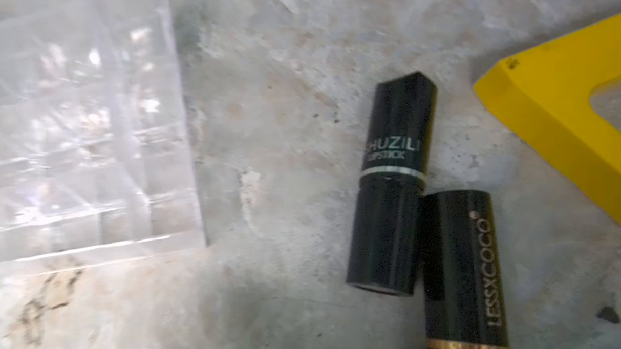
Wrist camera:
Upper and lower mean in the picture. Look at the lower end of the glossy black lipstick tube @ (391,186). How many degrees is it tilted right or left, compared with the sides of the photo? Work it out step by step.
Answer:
Ends: lower (374,291); upper (409,73)
Result: 9° left
